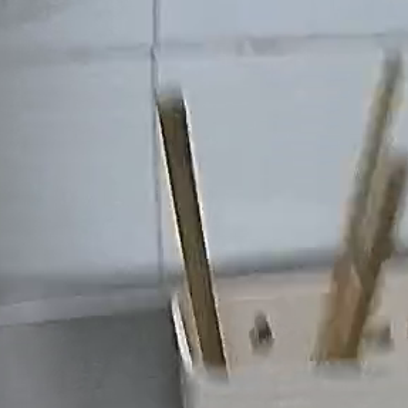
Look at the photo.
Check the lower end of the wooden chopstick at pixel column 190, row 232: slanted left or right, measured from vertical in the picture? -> Right.
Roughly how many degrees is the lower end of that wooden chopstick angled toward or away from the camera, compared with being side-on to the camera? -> 39° away from the camera.
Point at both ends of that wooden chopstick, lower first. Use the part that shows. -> column 215, row 370 and column 169, row 93
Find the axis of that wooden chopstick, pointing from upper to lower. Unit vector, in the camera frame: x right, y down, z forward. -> [0.12, 0.80, 0.59]
